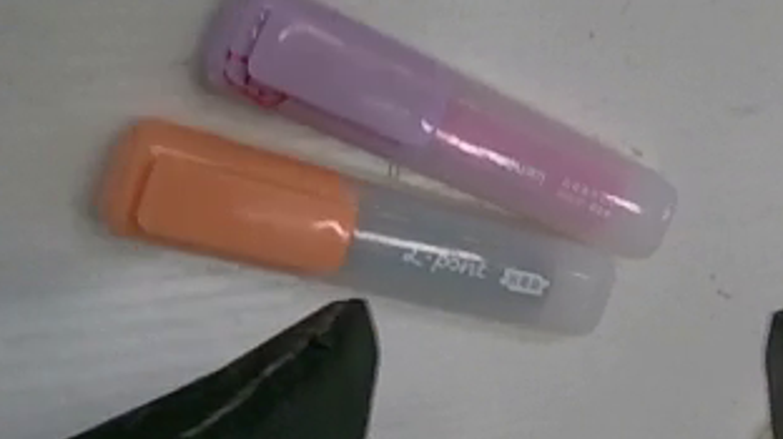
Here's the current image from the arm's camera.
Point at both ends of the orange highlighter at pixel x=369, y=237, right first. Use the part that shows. x=608, y=298 and x=105, y=168
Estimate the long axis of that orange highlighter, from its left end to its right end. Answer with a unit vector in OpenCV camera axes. (0.83, 0.23, 0.50)
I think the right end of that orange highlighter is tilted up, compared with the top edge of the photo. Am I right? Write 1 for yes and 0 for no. 0
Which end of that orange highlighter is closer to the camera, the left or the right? left
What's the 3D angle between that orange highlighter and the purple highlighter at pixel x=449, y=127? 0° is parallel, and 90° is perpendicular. 5 deg
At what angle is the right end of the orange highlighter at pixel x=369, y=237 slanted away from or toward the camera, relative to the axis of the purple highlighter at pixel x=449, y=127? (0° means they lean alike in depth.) 0 deg
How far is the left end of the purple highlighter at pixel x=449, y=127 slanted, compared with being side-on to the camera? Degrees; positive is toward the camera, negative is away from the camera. 33
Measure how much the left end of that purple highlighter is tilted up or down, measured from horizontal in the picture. up by 26 deg
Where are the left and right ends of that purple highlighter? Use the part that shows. x=217, y=14 and x=665, y=231
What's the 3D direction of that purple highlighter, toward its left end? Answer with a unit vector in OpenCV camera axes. (-0.81, -0.32, -0.50)
